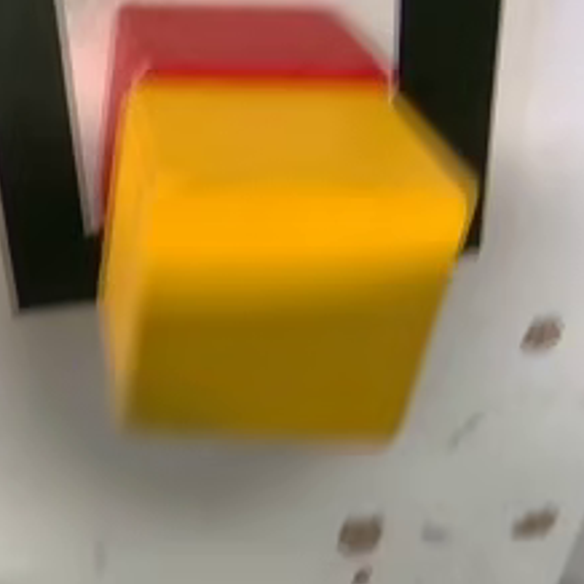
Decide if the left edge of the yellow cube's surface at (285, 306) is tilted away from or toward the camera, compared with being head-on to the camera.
toward the camera
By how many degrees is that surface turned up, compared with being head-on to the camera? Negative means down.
-30
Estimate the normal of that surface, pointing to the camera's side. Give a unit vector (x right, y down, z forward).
(0.24, 0.48, -0.85)
